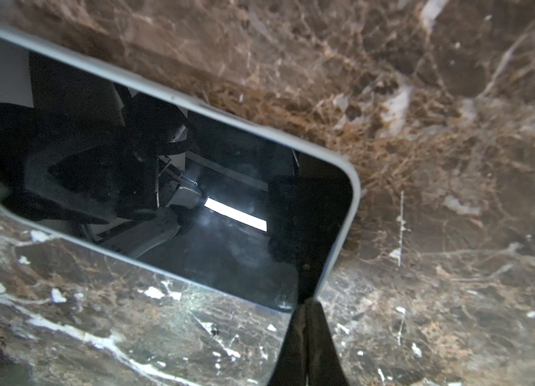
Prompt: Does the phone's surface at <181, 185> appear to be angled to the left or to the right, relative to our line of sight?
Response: left

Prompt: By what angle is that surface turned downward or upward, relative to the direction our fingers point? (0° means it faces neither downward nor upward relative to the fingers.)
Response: up by 6°

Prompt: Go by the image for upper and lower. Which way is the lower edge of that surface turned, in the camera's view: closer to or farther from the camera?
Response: farther

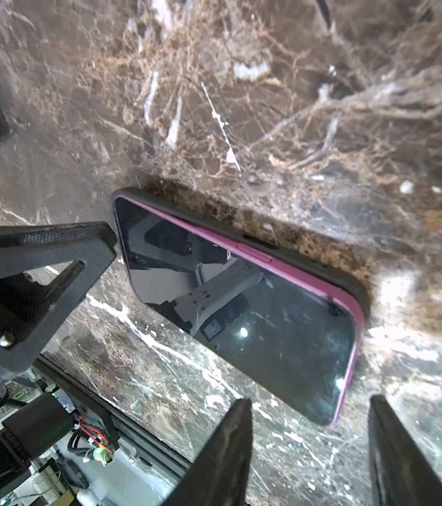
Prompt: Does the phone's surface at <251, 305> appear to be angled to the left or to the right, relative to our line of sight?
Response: left

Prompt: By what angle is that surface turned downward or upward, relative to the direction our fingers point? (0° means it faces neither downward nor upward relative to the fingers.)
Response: down by 1°

